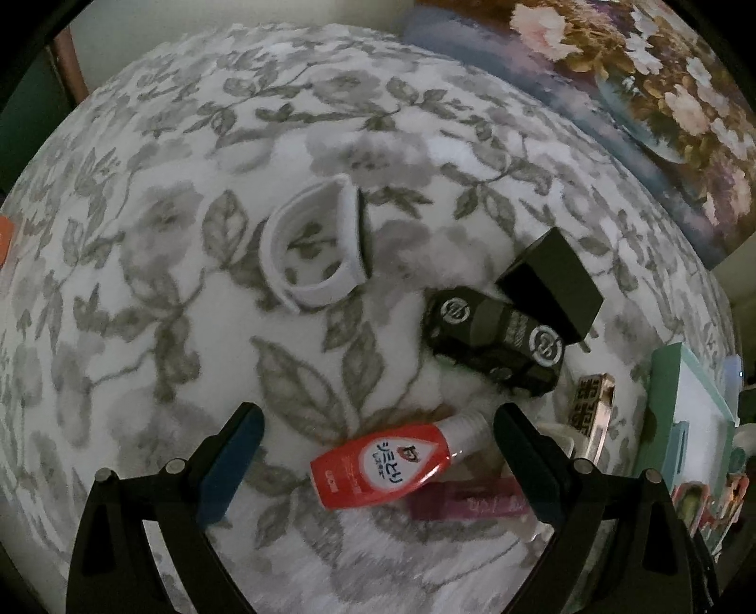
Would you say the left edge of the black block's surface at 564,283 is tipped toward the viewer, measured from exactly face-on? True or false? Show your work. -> Normal (right, down, forward): (0.19, -0.22, -0.96)
Result: True
